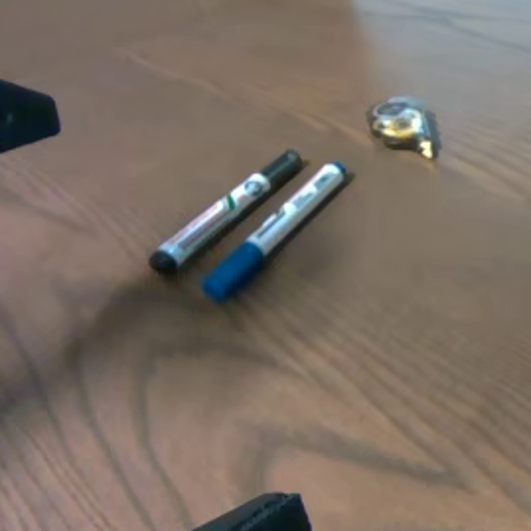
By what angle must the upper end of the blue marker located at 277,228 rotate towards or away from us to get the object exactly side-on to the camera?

Turn it 35 deg towards us

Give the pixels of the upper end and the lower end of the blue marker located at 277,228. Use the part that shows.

341,165 and 210,296

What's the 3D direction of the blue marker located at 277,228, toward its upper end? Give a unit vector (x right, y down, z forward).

x=0.55, y=-0.65, z=0.52

